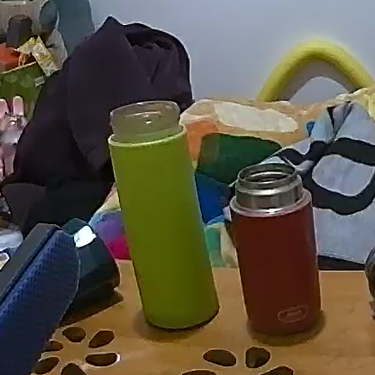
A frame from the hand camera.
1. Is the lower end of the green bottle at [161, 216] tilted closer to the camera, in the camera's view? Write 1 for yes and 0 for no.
0
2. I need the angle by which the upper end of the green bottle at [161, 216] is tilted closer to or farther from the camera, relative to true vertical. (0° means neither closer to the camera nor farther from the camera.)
0 degrees
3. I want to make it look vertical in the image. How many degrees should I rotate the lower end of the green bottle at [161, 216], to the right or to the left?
turn it 12 degrees left
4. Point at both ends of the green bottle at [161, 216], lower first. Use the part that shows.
[187, 328] and [141, 102]
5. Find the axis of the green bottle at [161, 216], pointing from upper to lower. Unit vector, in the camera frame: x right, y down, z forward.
(0.16, 0.93, 0.34)
